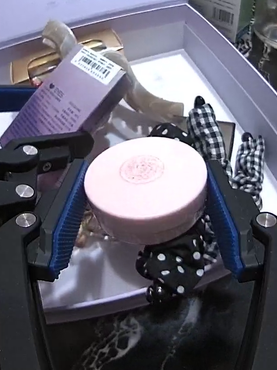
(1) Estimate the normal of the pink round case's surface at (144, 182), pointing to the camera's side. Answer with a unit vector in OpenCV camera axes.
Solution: [-0.10, -0.58, -0.81]
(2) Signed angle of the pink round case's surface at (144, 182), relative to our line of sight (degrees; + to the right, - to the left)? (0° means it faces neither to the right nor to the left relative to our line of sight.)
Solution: -6
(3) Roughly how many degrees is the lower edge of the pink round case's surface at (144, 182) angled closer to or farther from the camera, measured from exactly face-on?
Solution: closer by 36 deg
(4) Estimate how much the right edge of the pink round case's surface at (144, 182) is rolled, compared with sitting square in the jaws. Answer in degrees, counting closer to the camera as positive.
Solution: 5
